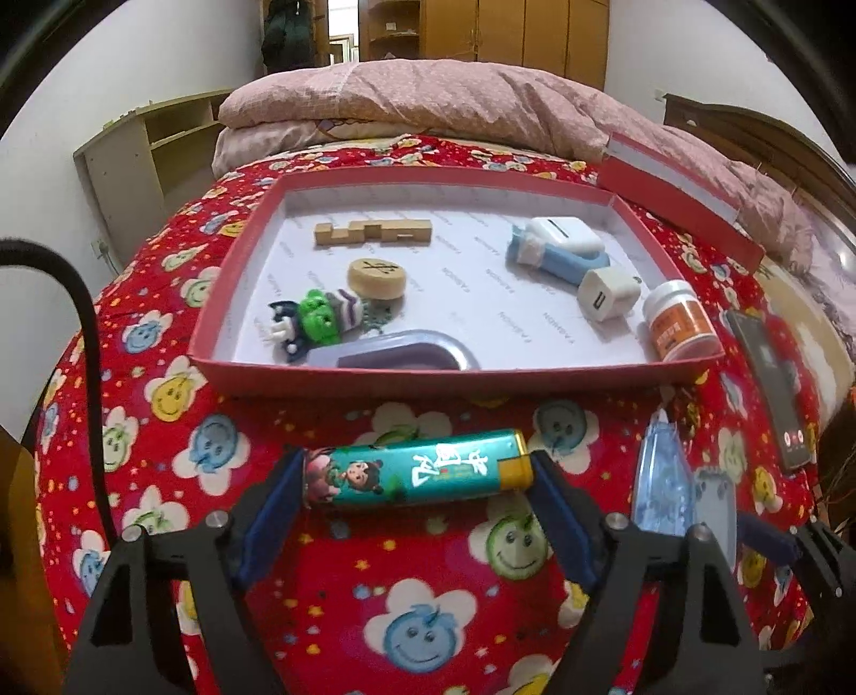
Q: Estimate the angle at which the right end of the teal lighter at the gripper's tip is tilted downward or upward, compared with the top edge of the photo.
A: 6° upward.
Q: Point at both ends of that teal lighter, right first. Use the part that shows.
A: <531, 457> and <301, 481>
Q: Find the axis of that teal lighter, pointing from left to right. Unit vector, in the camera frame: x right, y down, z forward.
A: (0.99, -0.10, 0.08)
